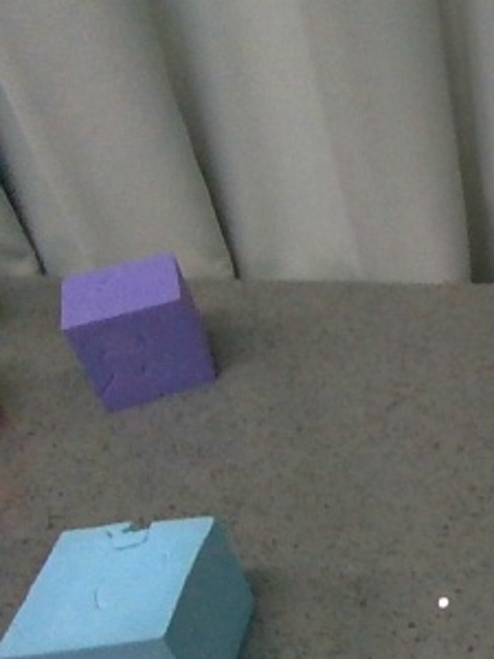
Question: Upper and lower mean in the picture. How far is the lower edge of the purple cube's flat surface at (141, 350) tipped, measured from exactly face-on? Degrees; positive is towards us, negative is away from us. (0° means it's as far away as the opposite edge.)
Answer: -33

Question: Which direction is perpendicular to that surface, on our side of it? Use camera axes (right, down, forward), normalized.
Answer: x=0.16, y=0.52, z=-0.84

